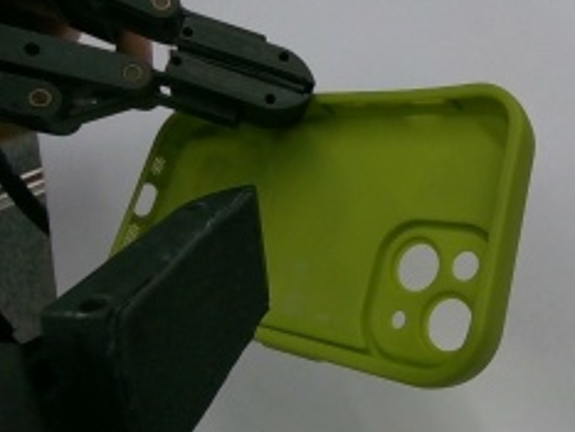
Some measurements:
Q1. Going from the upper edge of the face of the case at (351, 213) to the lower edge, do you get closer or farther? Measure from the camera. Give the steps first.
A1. Normal (right, down, forward): [-0.69, -0.28, -0.67]
Result: closer

